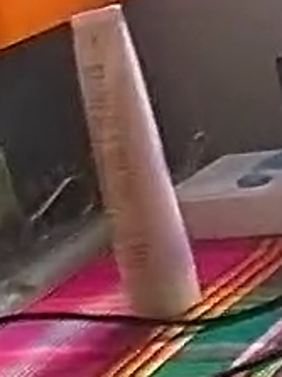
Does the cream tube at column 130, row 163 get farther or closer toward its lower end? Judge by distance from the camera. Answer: farther
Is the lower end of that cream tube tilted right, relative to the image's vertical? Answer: yes
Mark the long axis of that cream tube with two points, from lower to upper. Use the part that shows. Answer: column 171, row 318 and column 95, row 9
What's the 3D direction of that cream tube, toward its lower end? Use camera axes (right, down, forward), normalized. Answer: (0.26, 0.95, 0.17)
